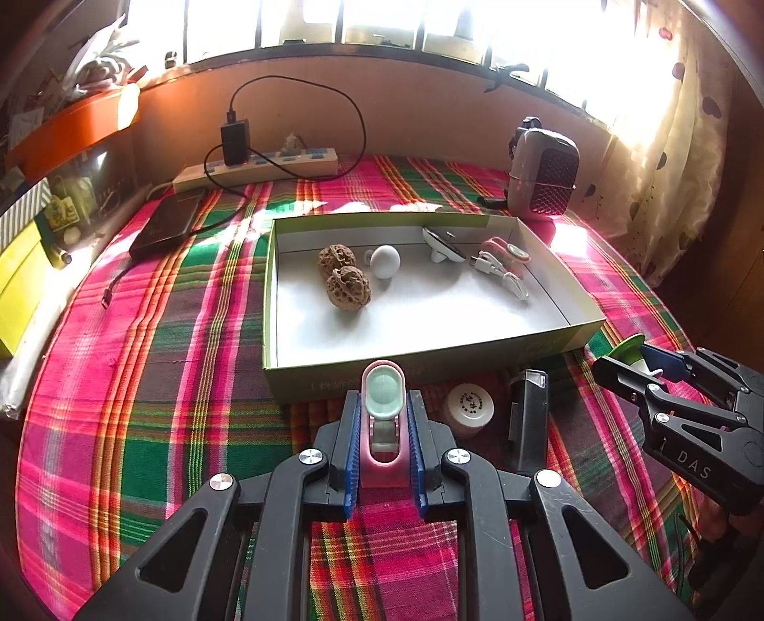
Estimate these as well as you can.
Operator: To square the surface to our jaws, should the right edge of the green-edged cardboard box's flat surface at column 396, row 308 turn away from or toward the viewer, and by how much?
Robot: turn it toward the viewer by 5 deg
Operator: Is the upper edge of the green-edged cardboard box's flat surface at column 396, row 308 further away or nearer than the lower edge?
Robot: further away
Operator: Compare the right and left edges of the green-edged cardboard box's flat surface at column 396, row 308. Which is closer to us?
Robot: left
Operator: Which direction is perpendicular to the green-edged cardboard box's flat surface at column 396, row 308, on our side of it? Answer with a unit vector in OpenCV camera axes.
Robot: (0.11, -0.69, -0.72)
